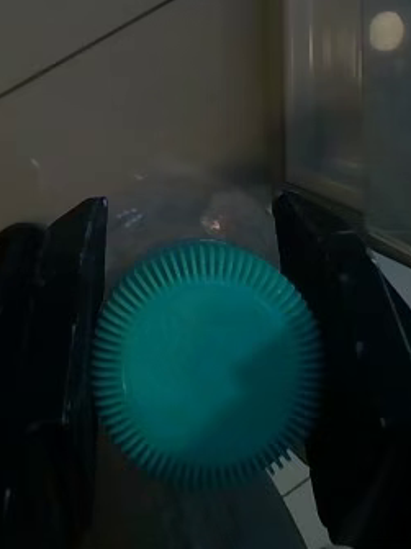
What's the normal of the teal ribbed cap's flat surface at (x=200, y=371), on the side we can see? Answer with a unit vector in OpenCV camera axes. (0.11, 0.10, -0.99)
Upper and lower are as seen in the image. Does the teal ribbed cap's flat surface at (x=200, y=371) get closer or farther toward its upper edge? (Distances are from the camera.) closer
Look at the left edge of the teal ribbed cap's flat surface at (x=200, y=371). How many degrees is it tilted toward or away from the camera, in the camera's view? toward the camera by 6 degrees
